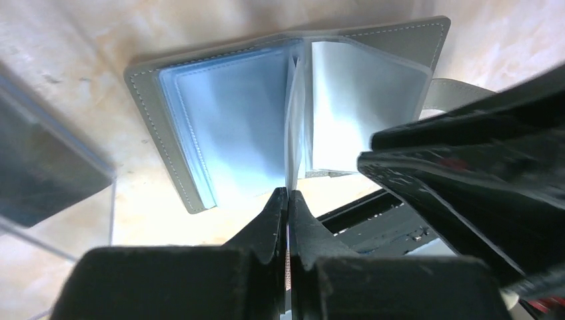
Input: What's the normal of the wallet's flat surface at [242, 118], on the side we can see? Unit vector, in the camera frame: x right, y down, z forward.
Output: (0.29, 0.62, -0.73)
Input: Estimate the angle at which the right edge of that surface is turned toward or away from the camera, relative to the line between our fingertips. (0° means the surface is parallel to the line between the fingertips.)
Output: 18° away from the camera.
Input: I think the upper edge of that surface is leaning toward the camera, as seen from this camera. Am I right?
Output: Yes.
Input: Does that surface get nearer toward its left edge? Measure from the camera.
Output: Yes.
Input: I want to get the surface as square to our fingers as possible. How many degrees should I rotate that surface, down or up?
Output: Turn it 9° down.
